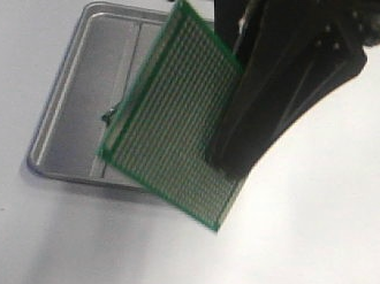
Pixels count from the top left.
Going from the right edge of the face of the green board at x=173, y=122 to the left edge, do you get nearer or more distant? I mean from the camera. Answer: nearer
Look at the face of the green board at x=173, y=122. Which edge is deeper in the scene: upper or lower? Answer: the lower edge
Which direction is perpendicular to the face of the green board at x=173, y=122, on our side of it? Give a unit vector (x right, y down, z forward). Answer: x=0.67, y=0.26, z=-0.69
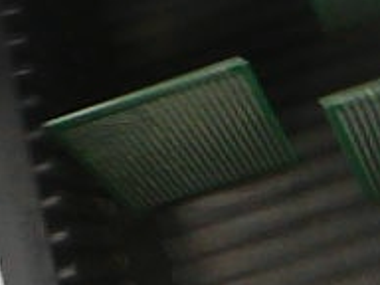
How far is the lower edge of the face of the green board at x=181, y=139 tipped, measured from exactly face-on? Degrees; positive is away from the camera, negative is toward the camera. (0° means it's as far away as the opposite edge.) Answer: 62
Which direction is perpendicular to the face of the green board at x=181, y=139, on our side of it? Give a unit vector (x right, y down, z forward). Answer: x=0.22, y=0.86, z=-0.45
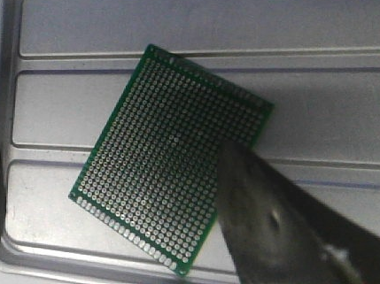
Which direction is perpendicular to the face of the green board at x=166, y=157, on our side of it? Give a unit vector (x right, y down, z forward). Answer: x=-0.14, y=-0.01, z=-0.99
